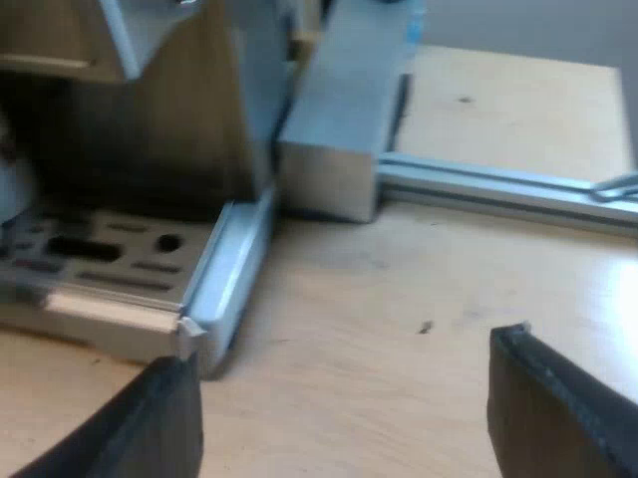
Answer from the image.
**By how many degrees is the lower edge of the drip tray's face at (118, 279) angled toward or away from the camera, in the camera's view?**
Toward by 39 deg.

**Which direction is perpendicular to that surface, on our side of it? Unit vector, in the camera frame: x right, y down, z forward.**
[0.00, -0.66, -0.75]

